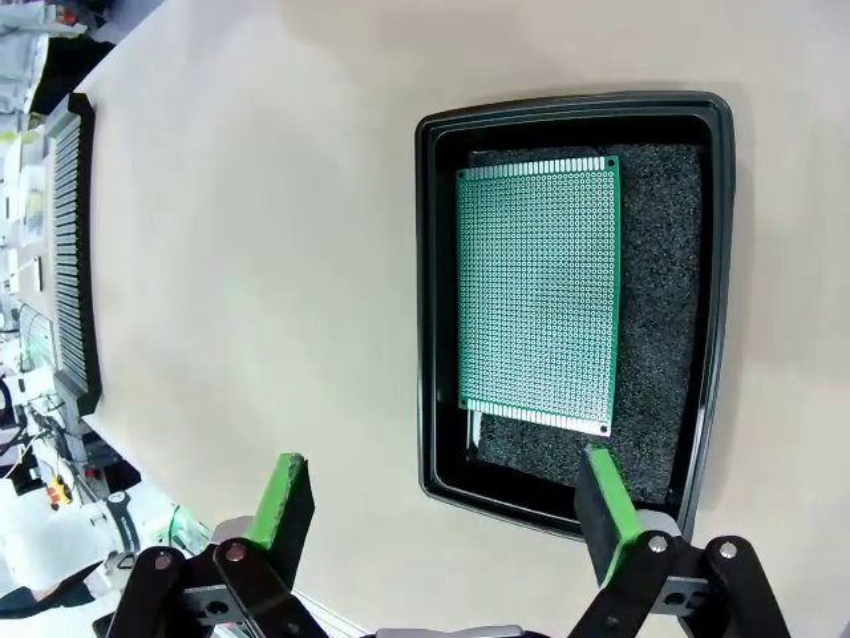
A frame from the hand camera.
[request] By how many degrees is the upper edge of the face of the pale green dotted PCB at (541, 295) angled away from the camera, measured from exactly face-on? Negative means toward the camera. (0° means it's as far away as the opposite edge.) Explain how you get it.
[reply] Normal (right, down, forward): x=-0.58, y=0.12, z=-0.81
Result: -5
